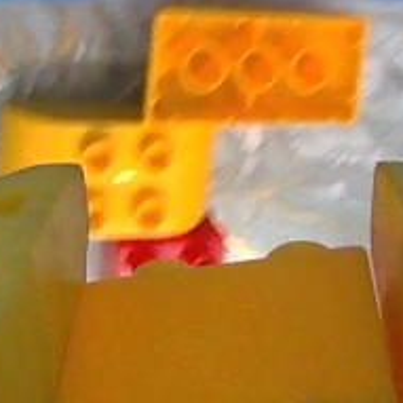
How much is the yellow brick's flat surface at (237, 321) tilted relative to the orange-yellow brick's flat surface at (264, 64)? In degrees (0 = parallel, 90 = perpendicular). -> 83 degrees
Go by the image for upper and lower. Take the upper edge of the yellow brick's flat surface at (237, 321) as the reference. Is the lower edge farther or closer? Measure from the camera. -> closer
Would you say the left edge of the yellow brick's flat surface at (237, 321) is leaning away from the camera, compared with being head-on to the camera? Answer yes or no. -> yes
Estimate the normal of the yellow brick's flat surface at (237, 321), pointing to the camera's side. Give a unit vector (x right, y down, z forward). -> [-0.36, -0.70, -0.62]
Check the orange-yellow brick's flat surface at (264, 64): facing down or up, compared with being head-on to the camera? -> down
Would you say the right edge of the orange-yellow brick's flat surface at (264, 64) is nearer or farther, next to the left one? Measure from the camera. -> farther
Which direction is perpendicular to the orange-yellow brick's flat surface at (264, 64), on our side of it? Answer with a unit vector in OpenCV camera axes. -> [0.30, 0.43, -0.85]
